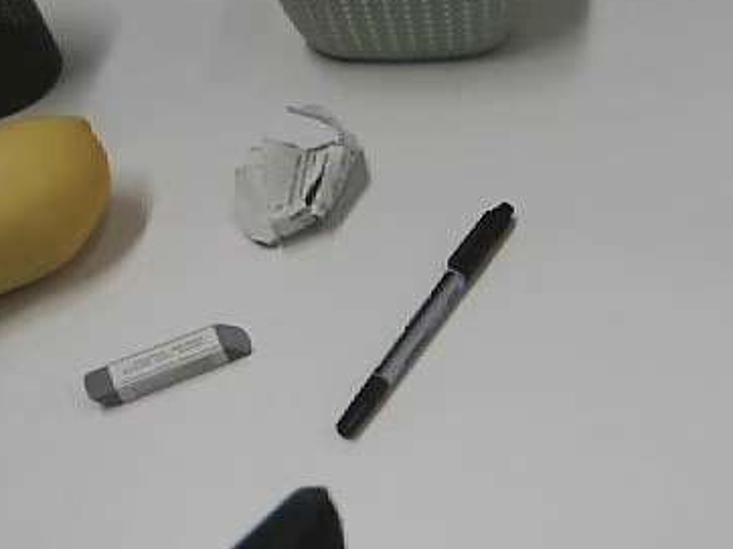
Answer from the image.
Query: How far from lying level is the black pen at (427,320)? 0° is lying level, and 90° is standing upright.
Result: 1°
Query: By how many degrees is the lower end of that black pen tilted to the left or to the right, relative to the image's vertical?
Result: 35° left
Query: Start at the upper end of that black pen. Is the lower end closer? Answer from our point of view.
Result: yep
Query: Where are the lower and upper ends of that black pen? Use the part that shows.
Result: (344,437) and (508,206)
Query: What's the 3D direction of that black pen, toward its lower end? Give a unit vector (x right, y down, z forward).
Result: [-0.53, 0.69, -0.48]
